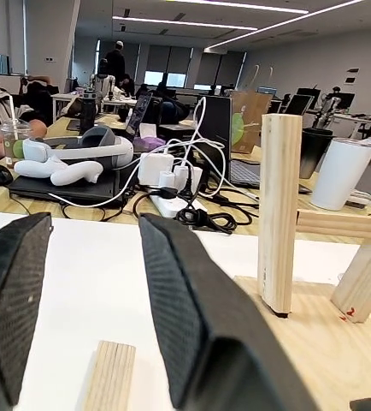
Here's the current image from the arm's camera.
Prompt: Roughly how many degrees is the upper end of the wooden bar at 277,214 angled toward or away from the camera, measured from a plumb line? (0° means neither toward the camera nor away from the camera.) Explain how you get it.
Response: Ends: upper 281,112; lower 273,315
Axis, lower to upper (right, down, forward): (-0.04, -0.97, -0.22)
Up: (0.22, -0.90, -0.37)
Result: away from the camera by 3°

